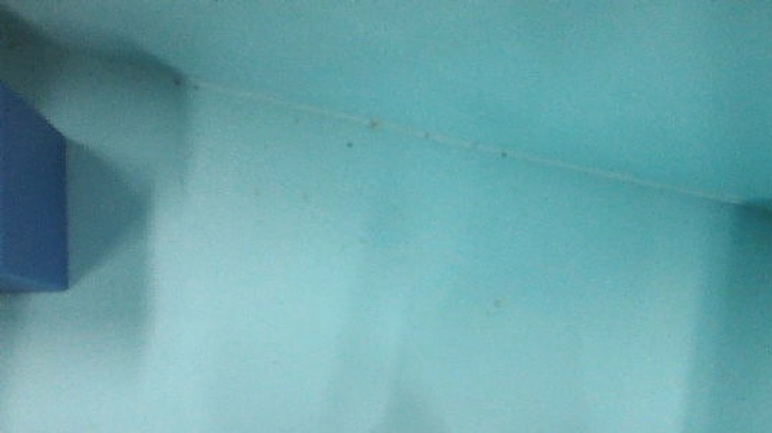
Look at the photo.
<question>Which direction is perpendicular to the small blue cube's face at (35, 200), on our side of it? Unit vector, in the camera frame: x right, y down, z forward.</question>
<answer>x=0.99, y=0.01, z=0.15</answer>
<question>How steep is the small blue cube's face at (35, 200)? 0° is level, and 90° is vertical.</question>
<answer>87 deg.</answer>
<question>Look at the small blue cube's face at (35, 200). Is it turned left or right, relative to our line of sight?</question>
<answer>Right.</answer>
